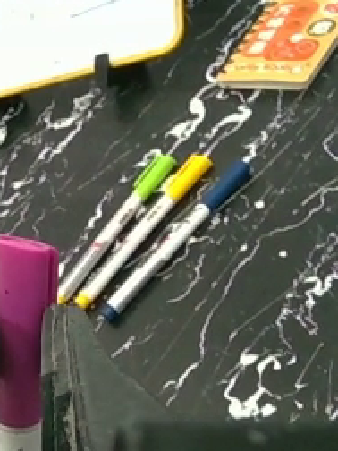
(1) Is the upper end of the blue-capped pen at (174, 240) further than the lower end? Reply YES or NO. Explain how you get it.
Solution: Ends: upper (248, 162); lower (102, 315)
Axis, lower to upper (right, down, forward): x=0.65, y=-0.69, z=0.32
Result: YES
